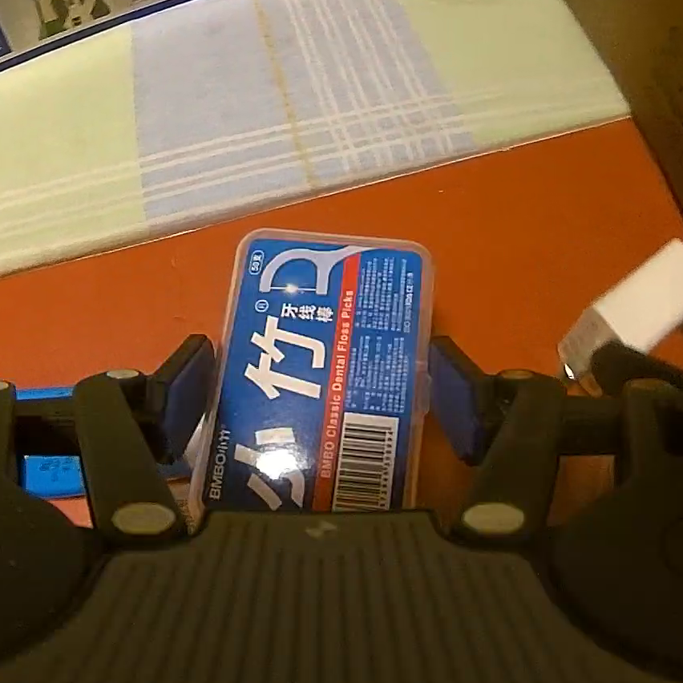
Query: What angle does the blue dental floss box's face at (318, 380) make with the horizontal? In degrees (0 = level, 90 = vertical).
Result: 4 deg
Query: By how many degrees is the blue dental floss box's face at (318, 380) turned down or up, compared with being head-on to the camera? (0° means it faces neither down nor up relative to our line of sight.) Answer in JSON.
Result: {"direction": "up", "degrees": 14}
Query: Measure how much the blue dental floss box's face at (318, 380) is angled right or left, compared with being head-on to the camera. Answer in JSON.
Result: {"direction": "left", "degrees": 3}
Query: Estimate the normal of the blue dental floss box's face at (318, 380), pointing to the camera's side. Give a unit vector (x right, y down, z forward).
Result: (-0.02, -0.30, -0.95)
